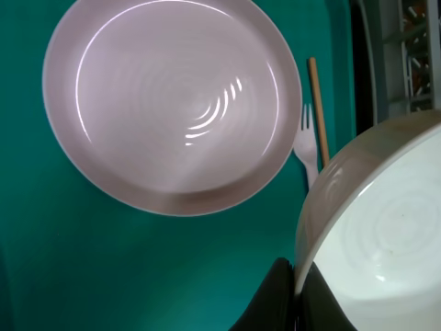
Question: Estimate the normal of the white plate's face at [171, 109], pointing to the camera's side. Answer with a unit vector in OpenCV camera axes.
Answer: (0.15, 0.06, -0.99)

